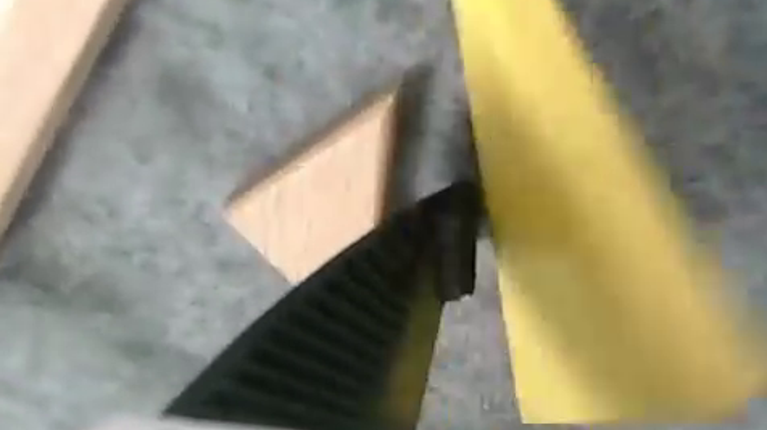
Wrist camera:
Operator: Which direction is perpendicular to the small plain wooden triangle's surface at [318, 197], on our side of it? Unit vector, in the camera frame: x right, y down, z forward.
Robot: (-0.23, 0.56, -0.80)
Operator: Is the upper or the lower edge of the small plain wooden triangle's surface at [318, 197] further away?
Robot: Lower.
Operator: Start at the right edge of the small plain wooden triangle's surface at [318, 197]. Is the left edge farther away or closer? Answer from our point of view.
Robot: Farther away.
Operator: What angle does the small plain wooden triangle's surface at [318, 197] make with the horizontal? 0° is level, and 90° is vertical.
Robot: 2 degrees.
